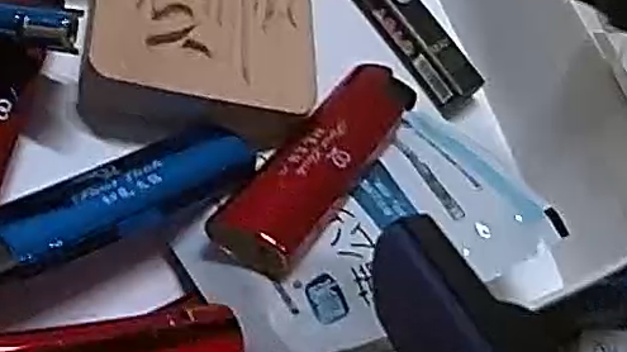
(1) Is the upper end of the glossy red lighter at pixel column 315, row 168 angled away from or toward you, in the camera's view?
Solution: Away from me.
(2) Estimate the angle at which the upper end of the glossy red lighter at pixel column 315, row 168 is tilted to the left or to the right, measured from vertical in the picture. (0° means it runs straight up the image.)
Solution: To the right by 39 degrees.
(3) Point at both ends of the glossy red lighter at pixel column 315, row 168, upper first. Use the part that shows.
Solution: column 390, row 72 and column 236, row 261
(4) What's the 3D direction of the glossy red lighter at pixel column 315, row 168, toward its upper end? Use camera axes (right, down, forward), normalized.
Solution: [0.46, -0.57, 0.68]
